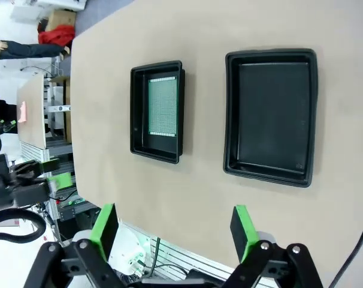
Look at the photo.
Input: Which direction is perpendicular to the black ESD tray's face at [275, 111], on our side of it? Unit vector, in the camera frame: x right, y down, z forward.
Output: (-0.60, 0.11, -0.80)
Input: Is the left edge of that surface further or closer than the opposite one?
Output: further
